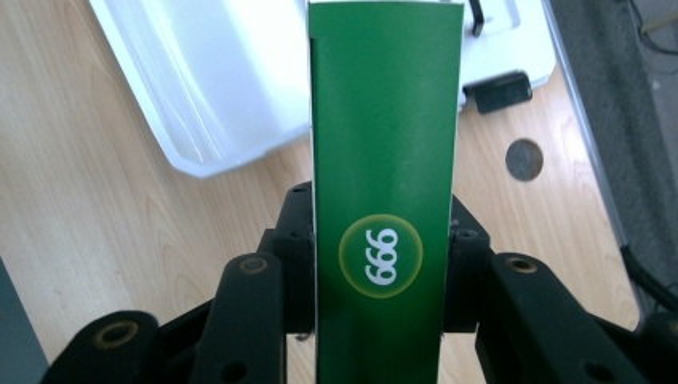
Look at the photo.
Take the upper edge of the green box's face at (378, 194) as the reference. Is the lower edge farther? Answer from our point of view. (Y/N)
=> Y
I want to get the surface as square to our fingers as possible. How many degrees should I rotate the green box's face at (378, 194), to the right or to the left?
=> 0°
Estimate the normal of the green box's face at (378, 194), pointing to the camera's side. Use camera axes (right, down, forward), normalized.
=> (0.00, 0.21, -0.98)
